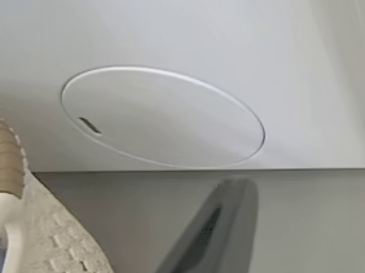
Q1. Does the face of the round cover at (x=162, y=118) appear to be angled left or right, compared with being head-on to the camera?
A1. left

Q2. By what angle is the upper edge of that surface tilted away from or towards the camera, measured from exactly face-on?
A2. 58° towards the camera

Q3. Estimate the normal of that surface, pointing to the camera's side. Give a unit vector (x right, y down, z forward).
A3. [-0.23, 0.84, -0.49]

